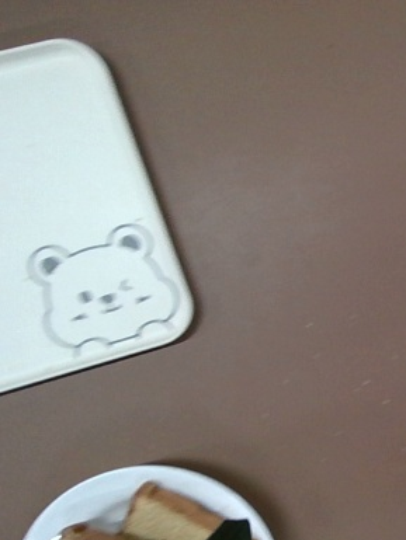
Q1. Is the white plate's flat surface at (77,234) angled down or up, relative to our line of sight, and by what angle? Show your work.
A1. Normal (right, down, forward): [-0.32, 0.01, -0.95]
Result: up by 3°

